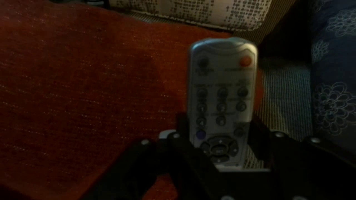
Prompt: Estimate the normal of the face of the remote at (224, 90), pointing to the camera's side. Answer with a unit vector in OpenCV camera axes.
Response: x=0.07, y=0.34, z=-0.94

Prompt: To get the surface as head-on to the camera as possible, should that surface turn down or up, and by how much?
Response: turn it 18 degrees up

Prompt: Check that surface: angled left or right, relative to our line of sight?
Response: right

